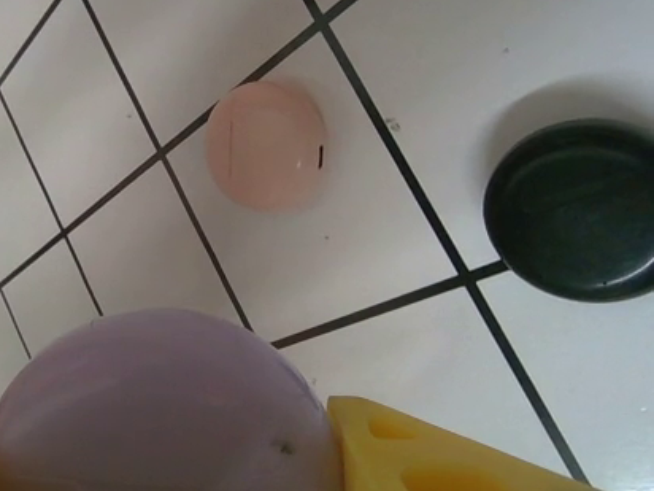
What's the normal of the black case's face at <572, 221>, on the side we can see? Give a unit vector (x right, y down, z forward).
(-0.49, 0.27, -0.83)
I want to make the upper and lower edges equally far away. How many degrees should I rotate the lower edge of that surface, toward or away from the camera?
turn it 14 degrees toward the camera
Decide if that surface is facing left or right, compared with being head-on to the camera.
left
